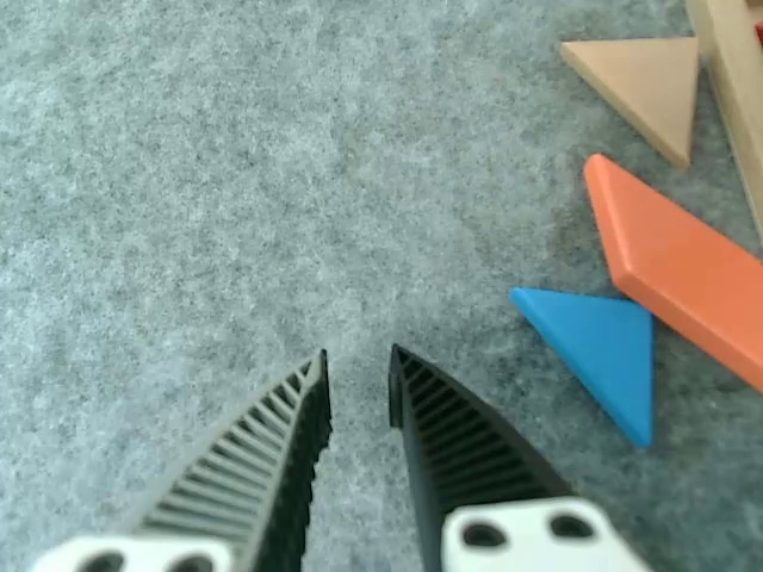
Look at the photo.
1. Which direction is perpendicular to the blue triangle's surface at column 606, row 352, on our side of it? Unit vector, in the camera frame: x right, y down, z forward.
x=-0.05, y=-0.18, z=-0.98
